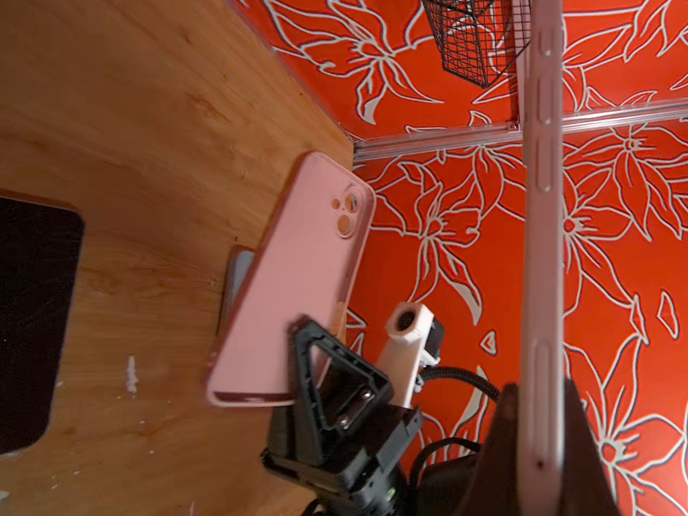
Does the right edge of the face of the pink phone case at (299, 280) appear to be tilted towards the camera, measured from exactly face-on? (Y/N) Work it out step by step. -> Normal (right, down, forward): (0.68, 0.01, -0.74)
Result: N
